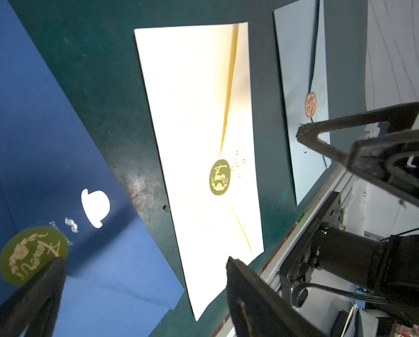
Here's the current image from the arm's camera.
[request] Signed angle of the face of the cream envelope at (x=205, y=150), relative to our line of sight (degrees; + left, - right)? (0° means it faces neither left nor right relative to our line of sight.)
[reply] -48
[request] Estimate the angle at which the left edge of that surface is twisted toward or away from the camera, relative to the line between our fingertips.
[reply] Toward by 31 deg
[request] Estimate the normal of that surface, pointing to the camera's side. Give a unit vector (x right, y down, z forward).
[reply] [0.76, 0.15, -0.64]
